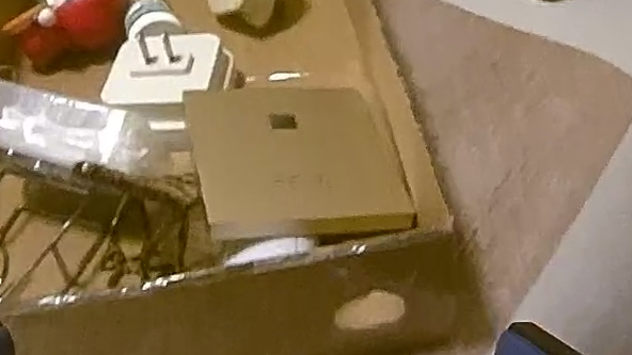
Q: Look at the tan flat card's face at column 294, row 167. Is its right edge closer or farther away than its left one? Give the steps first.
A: Normal (right, down, forward): (0.17, -0.74, -0.65)
Result: farther away
